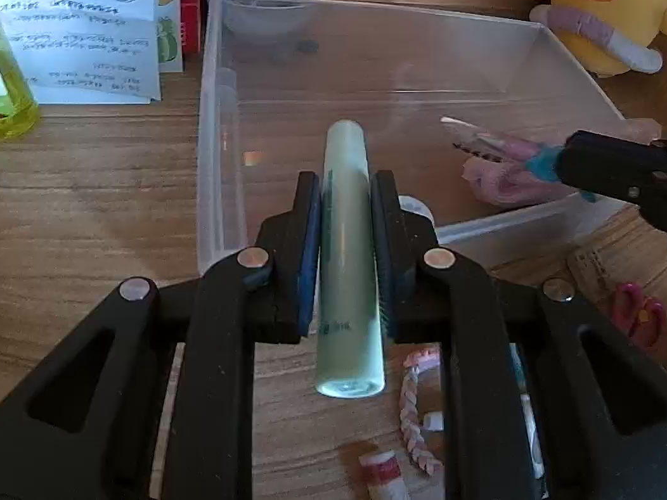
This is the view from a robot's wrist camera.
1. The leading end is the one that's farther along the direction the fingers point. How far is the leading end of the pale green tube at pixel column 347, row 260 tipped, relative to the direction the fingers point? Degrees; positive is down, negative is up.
-17
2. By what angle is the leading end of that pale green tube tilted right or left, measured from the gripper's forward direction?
1 degree left
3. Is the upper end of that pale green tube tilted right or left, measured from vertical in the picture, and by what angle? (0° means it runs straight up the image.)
1 degree left
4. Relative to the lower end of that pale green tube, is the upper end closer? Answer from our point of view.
Nope
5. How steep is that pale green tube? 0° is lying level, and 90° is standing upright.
9 degrees
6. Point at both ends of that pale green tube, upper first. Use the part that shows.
column 344, row 120 and column 351, row 398
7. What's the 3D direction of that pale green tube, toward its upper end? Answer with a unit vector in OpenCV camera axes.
x=0.01, y=-0.83, z=0.56
